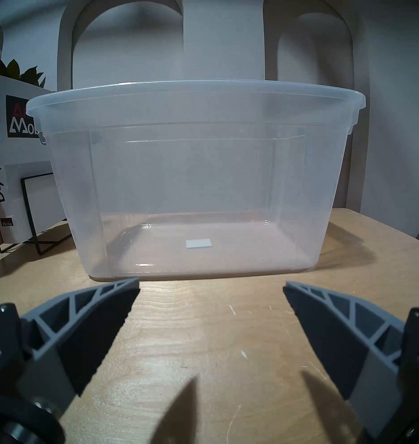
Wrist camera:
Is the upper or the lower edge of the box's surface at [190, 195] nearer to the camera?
the upper edge

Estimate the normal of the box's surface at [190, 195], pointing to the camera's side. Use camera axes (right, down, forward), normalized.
(0.07, 0.37, -0.93)

